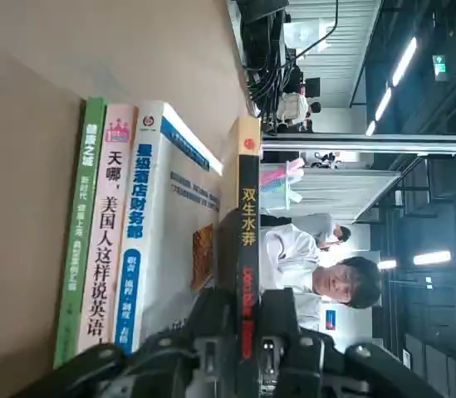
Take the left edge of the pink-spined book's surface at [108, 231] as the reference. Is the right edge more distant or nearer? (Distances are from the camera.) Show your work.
Normal (right, down, forward): x=-0.17, y=-0.16, z=-0.97
Result: nearer
